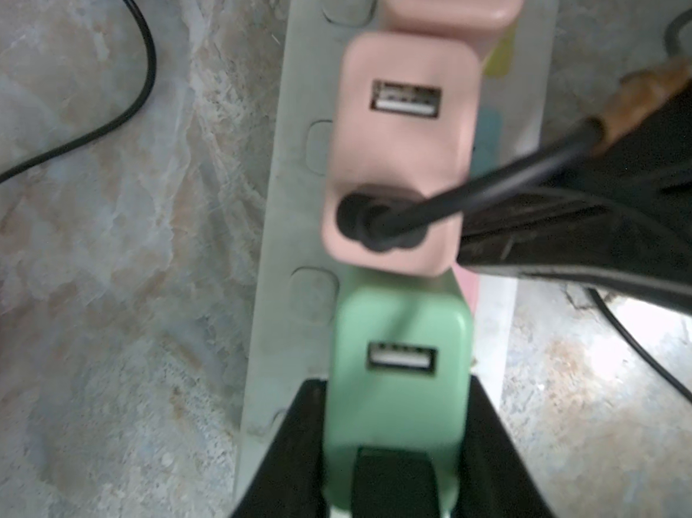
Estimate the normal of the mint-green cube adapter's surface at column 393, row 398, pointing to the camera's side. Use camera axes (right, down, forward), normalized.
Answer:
[-0.11, 0.27, -0.96]
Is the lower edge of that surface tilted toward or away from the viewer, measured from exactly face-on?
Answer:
Away from the viewer
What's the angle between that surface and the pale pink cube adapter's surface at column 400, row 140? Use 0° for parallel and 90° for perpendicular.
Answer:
3°
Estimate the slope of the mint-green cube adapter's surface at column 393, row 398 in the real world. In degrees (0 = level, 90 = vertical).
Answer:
4°
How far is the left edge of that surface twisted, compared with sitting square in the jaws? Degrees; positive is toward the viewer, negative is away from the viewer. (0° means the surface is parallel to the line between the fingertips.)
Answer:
0
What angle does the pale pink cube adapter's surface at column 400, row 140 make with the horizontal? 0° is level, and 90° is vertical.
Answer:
2°
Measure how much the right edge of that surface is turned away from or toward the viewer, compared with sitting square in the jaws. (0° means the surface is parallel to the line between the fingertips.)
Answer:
3° toward the viewer
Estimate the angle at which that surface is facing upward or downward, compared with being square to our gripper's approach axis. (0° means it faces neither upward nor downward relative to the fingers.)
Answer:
25° upward
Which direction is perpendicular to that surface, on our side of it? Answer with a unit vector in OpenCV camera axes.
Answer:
[-0.16, 0.24, -0.96]
